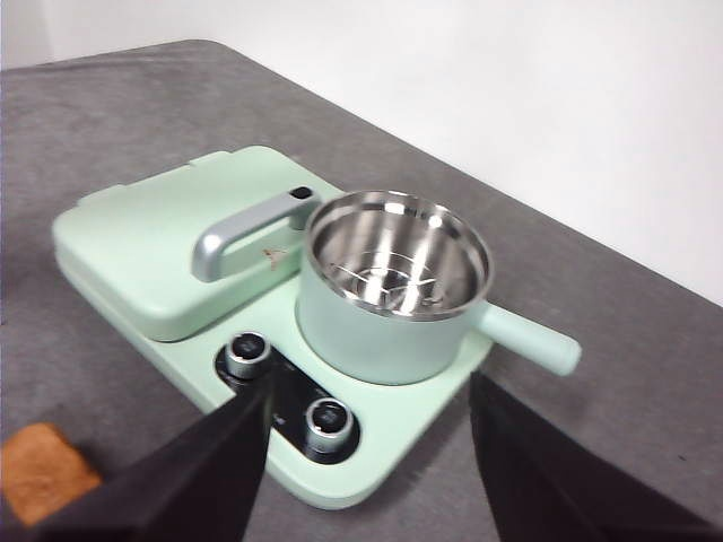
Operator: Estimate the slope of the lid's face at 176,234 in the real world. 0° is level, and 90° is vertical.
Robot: 0°
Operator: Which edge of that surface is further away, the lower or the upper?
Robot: upper
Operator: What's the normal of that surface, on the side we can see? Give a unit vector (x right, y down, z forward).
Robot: (0.17, -0.73, -0.67)
